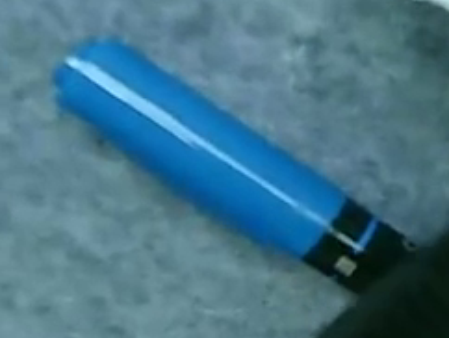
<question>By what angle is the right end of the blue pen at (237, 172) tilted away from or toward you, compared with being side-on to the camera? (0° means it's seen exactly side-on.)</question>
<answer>Away by 1°.</answer>
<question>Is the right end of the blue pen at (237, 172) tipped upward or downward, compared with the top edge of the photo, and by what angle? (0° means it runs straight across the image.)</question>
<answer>Down by 34°.</answer>
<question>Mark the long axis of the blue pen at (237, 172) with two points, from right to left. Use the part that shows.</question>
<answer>(389, 275) and (67, 57)</answer>
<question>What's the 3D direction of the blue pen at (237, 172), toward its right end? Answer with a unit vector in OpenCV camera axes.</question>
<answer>x=0.80, y=0.60, z=0.00</answer>
